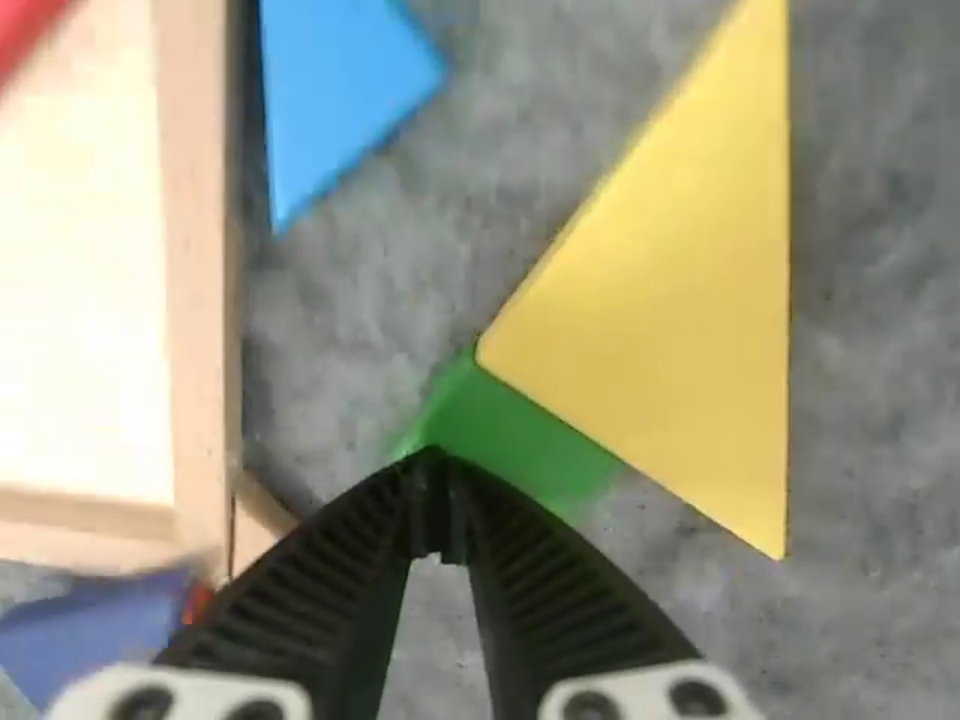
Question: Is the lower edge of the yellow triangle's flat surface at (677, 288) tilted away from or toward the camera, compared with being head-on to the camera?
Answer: Away.

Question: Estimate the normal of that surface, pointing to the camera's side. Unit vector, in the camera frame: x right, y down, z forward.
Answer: (-0.03, 0.40, -0.92)

